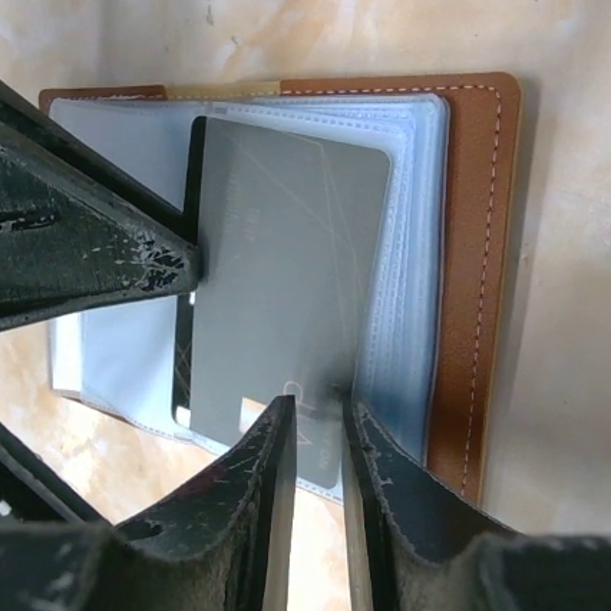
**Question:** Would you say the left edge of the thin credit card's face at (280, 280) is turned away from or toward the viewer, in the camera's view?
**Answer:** away

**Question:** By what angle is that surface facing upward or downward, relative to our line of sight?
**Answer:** 9 degrees down

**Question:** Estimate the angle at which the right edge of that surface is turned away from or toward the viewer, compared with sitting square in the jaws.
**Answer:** 32 degrees toward

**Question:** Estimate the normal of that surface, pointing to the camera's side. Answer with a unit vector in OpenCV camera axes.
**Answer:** x=-0.57, y=0.15, z=-0.81

